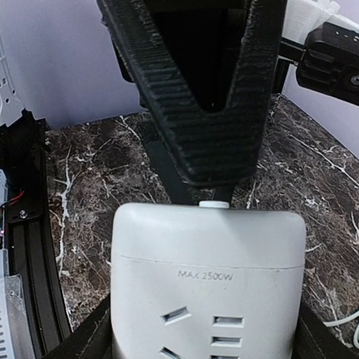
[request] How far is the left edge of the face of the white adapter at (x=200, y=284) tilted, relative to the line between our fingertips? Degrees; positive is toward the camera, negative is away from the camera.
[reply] -2
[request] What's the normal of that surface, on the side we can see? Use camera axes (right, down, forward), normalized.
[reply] (-0.12, -0.08, -0.99)
